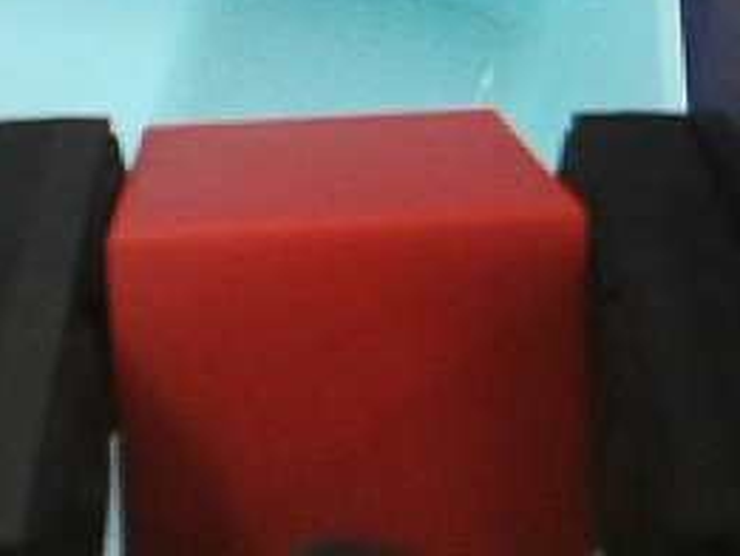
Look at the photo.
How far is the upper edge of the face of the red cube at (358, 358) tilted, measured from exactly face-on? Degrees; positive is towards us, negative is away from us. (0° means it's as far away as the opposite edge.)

31

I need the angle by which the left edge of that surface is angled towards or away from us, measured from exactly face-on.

Towards by 6°

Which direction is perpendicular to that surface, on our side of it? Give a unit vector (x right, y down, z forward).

x=0.10, y=0.46, z=-0.88

